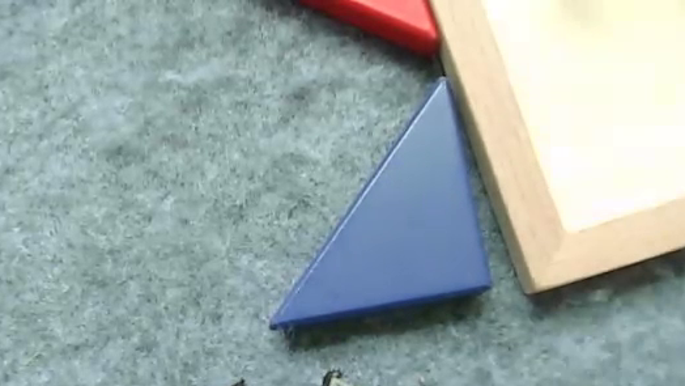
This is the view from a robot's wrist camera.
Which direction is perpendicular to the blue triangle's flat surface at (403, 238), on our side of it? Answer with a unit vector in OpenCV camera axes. x=-0.03, y=-0.29, z=-0.96
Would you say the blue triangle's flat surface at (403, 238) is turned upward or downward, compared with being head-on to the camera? Up.
